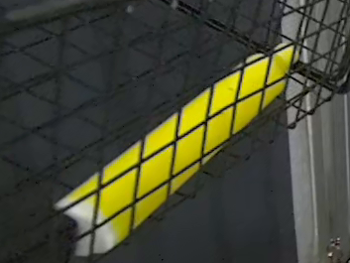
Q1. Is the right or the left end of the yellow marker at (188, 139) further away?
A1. right

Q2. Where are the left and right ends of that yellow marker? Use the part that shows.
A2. (64, 246) and (295, 48)

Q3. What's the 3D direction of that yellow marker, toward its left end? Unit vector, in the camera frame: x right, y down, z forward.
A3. (-0.46, 0.46, -0.76)

